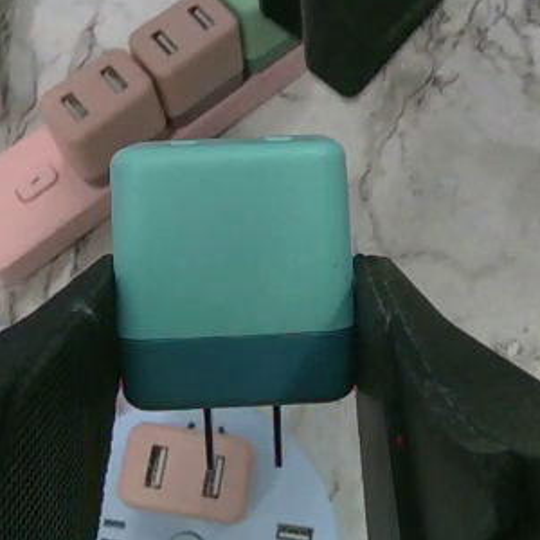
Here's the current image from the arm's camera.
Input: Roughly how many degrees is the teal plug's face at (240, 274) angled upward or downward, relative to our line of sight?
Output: down by 9°
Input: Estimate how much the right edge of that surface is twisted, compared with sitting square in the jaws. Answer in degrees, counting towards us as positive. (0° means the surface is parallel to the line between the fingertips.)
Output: -1
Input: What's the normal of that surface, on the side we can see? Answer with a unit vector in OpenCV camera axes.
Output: (0.02, 0.14, -0.99)
